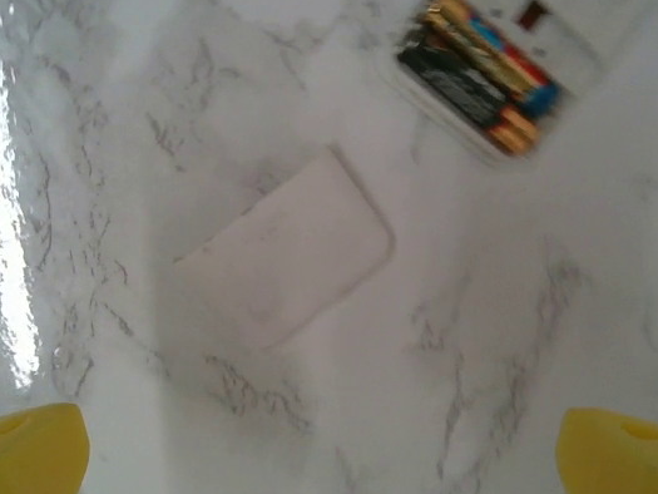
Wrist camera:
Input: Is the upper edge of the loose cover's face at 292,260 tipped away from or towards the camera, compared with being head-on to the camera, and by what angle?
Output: 16 degrees towards
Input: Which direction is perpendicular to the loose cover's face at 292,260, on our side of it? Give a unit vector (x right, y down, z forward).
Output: x=0.19, y=0.25, z=-0.95
